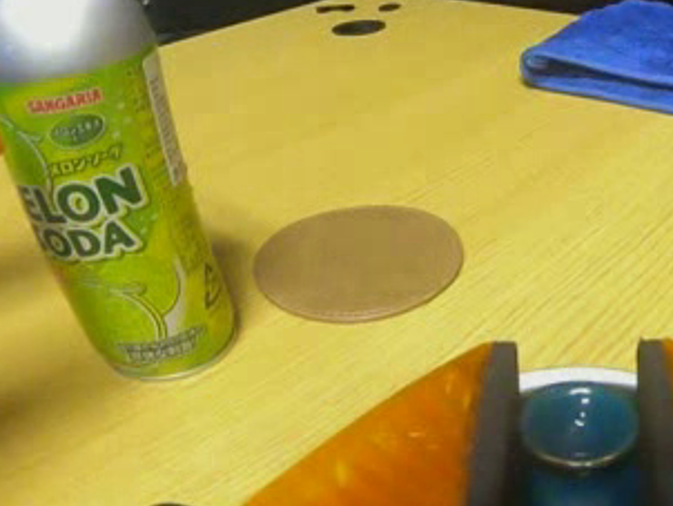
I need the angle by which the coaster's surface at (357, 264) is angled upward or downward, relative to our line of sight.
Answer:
upward by 55°
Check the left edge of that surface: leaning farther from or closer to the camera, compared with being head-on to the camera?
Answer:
farther from the camera
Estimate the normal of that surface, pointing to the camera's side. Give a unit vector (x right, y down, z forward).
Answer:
x=-0.17, y=-0.81, z=-0.55
